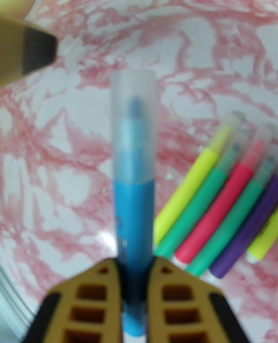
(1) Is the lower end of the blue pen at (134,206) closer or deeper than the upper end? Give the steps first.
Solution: Ends: lower (134,336); upper (135,70)
Axis, upper to lower (right, down, forward): [-0.01, 0.97, 0.25]
Result: Deeper
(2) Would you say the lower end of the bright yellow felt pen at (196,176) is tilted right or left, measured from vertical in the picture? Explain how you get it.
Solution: Ends: lower (149,240); upper (238,110)
Result: Left
